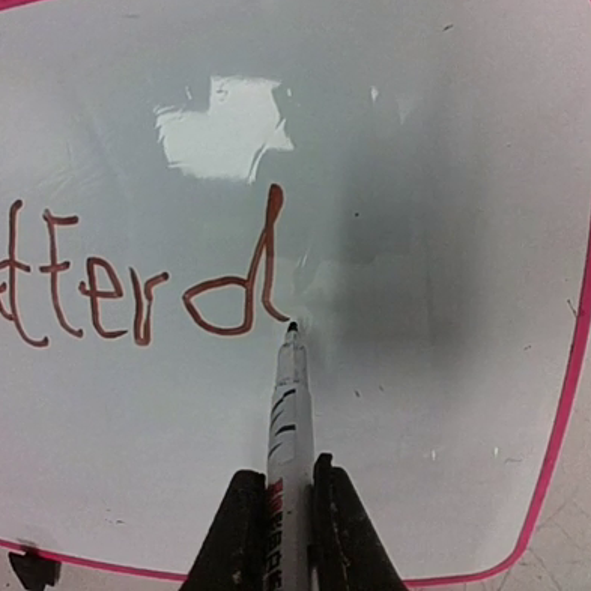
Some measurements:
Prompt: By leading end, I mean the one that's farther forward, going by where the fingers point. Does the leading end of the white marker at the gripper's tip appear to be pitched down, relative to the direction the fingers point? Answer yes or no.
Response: Yes.

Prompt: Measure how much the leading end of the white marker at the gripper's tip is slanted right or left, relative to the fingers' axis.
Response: Right by 1 degree.

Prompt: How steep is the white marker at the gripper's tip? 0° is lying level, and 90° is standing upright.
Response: 44 degrees.

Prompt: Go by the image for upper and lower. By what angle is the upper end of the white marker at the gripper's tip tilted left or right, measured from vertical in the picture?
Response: Right by 1 degree.

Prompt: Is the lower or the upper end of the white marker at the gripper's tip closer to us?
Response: Lower.

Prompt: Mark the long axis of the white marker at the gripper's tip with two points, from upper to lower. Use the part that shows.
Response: <293, 322> and <287, 590>

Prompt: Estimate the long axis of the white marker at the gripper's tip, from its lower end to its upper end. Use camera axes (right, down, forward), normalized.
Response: x=0.00, y=-0.27, z=0.96

